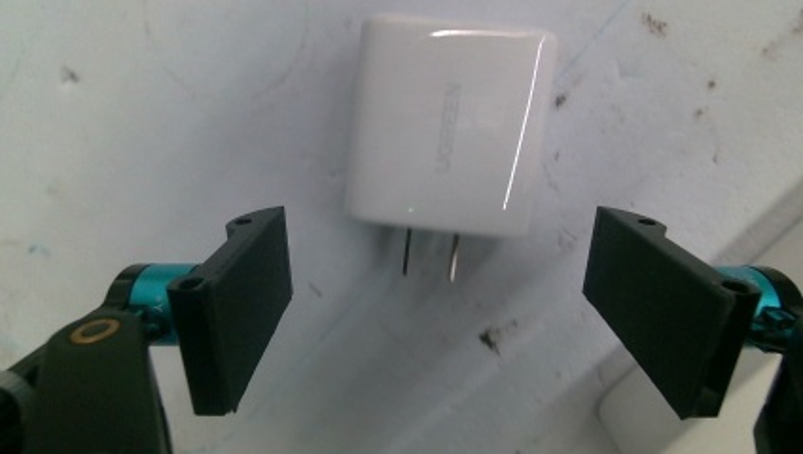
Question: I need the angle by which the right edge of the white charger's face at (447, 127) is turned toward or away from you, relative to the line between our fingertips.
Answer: toward by 4 deg

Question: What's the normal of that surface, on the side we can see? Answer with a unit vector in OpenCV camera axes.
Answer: (-0.08, 0.14, -0.99)

